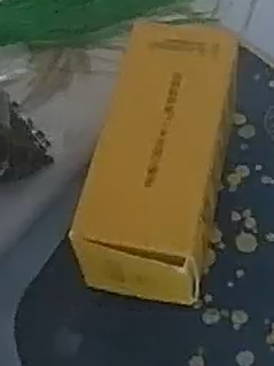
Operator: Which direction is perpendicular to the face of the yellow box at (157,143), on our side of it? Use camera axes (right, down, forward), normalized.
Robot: x=-0.12, y=-0.50, z=-0.86
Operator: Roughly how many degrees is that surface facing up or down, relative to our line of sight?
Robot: Up by 33°
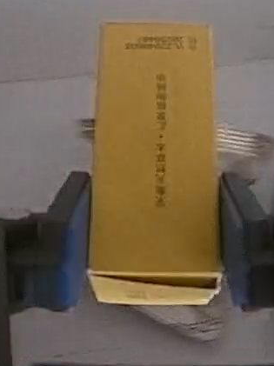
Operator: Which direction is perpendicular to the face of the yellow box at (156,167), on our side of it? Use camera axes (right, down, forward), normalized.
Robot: x=-0.05, y=-0.37, z=-0.93
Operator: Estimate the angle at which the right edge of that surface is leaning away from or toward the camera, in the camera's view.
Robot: Toward by 1°
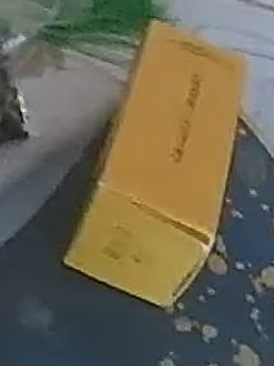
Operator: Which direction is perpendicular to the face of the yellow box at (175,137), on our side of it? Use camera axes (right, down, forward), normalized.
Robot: x=0.34, y=-0.64, z=-0.69
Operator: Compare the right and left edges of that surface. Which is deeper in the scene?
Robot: Right
